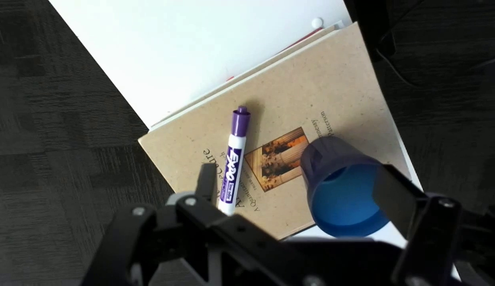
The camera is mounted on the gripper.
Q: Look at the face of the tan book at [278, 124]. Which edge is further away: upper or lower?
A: lower
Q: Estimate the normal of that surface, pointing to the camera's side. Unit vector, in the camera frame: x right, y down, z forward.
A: [0.05, 0.36, -0.93]
